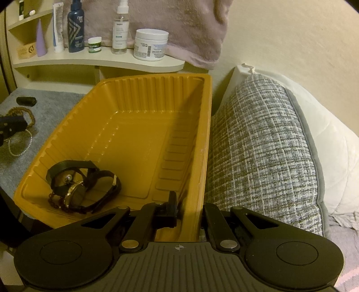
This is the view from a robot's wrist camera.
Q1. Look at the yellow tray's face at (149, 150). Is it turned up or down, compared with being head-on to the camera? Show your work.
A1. Normal (right, down, forward): x=-0.05, y=-0.67, z=-0.74
Result: up

